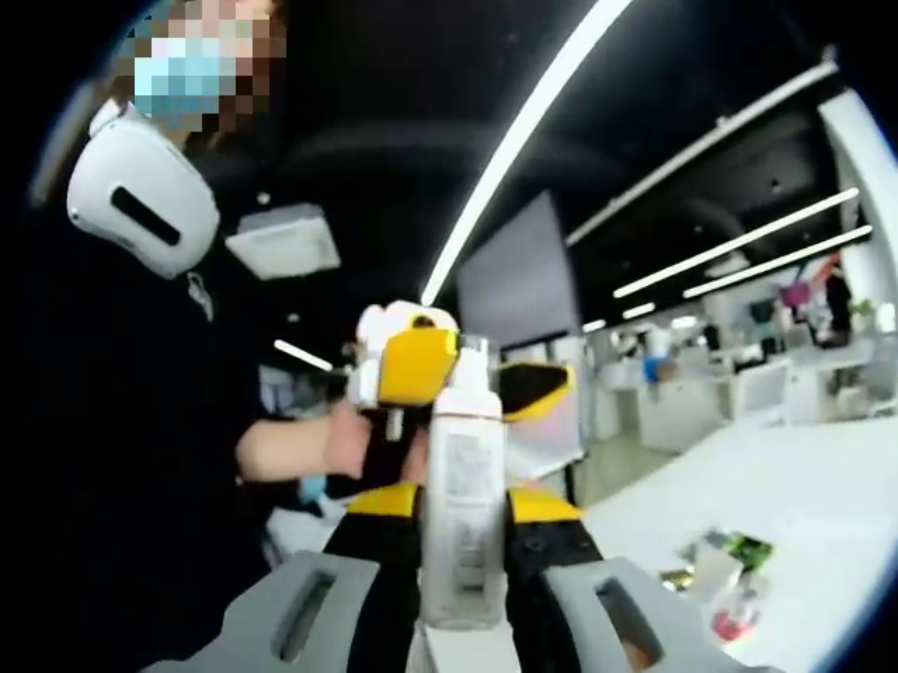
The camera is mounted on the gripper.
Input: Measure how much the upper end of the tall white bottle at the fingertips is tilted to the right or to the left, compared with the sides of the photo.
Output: to the right by 2 degrees
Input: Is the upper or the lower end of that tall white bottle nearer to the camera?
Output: the lower end
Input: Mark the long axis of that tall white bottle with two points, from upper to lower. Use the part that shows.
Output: (471, 336) and (459, 629)
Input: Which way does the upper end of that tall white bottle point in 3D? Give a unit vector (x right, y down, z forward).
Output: x=0.08, y=-0.70, z=0.71
